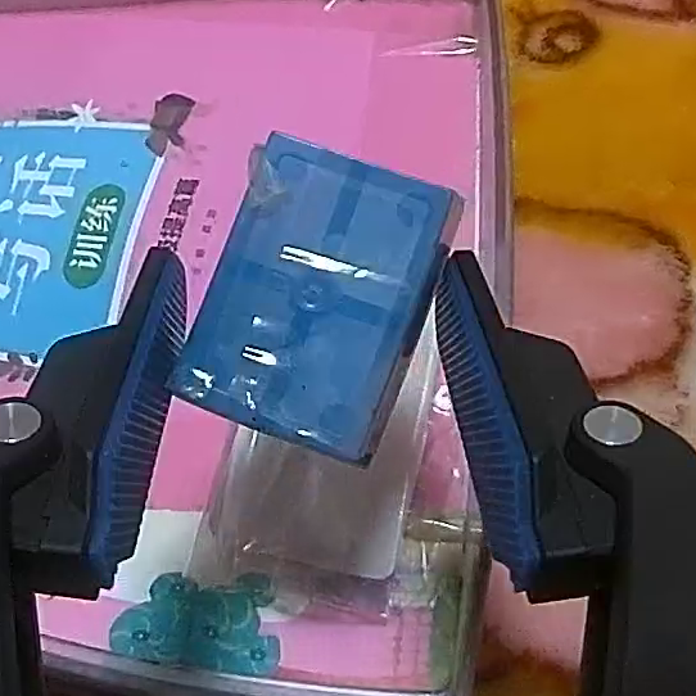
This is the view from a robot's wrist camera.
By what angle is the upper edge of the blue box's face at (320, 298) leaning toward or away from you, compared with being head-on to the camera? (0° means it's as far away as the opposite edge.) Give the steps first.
Normal (right, down, forward): x=-0.05, y=-0.02, z=-1.00
Result: away by 5 degrees
